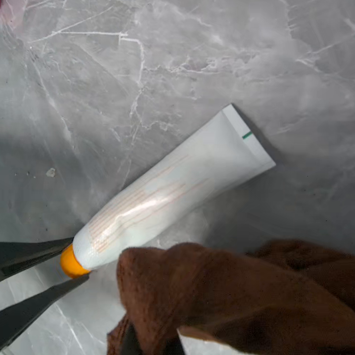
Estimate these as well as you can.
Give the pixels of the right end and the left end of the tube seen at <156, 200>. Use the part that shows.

<251, 129> and <62, 269>

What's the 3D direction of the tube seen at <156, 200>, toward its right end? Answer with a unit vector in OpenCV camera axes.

(0.81, -0.57, -0.09)

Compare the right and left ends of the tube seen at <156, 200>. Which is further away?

the left end

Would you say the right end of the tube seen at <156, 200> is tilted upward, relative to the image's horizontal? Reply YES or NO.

YES

